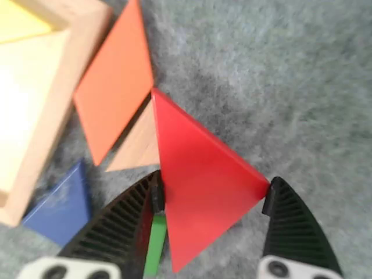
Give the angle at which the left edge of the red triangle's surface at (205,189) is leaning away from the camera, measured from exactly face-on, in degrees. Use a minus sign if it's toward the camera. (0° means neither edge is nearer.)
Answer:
1
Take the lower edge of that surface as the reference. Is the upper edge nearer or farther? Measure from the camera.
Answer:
nearer
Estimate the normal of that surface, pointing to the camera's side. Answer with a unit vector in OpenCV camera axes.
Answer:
[-0.07, 0.45, -0.89]
